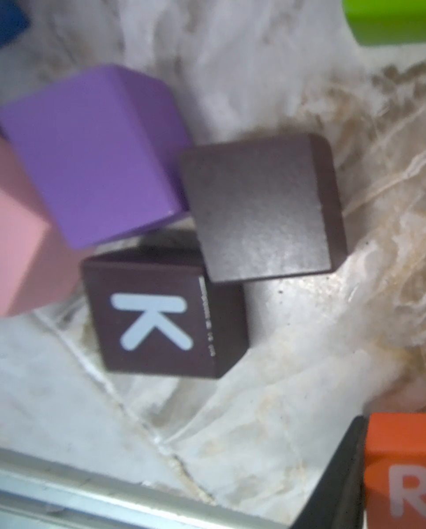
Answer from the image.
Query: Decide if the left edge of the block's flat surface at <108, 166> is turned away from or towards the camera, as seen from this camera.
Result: away
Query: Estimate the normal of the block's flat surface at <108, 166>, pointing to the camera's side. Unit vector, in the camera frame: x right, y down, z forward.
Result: x=-0.57, y=0.25, z=-0.79
